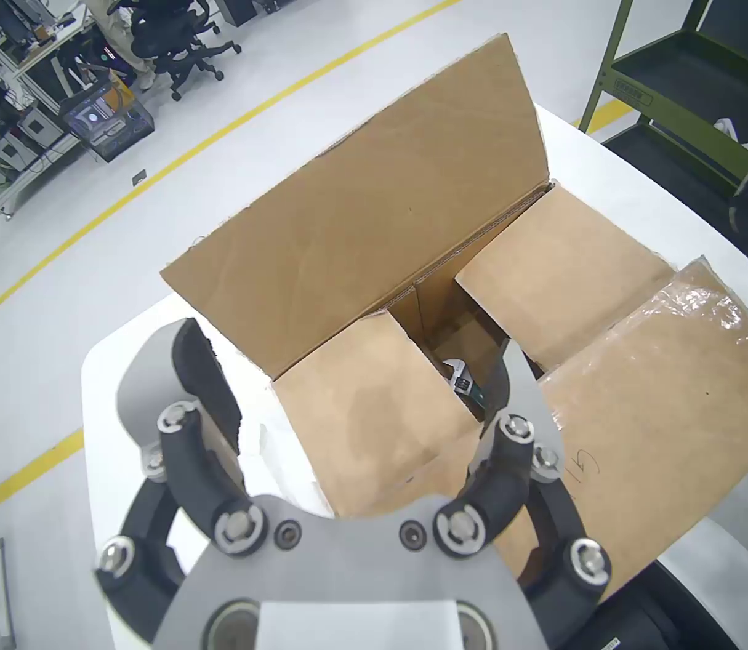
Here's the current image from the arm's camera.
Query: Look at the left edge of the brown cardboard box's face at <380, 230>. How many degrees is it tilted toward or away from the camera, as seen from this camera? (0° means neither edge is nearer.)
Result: 22° toward
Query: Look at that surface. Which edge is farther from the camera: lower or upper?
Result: lower
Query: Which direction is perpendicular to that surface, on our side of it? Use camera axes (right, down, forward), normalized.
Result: [0.34, 0.52, -0.79]
